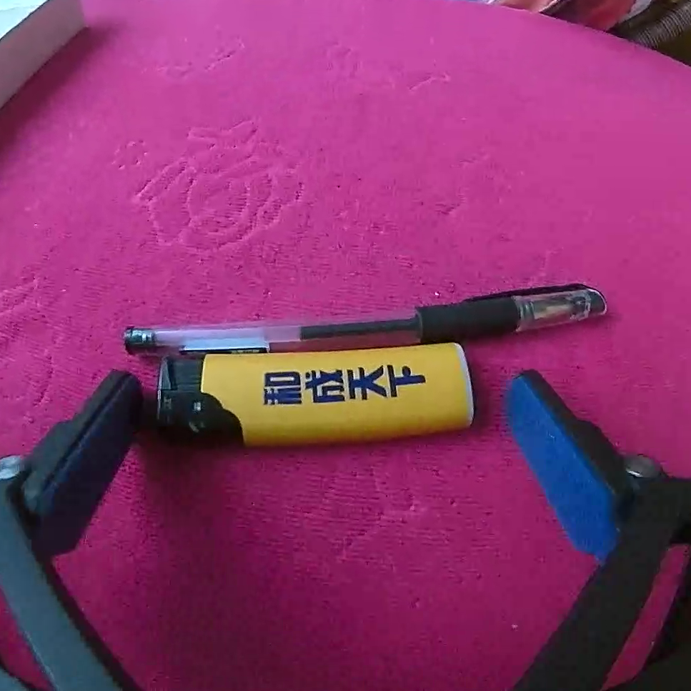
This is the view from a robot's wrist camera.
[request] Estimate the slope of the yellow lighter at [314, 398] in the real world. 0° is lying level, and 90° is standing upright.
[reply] 1°
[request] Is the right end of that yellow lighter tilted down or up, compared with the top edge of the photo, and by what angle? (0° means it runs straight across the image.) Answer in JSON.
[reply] {"direction": "up", "degrees": 1}
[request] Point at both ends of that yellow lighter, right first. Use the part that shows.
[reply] [472, 388] and [156, 394]
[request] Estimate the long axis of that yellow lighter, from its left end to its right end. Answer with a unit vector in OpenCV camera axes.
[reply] (1.00, -0.03, 0.08)
